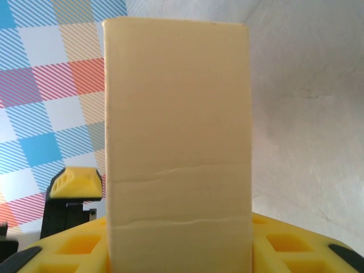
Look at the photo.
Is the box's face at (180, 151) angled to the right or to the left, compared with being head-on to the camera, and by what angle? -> 5° right
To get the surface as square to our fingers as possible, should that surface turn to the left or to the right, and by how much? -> turn it 6° left
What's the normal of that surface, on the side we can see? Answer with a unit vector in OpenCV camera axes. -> x=0.10, y=0.04, z=-0.99
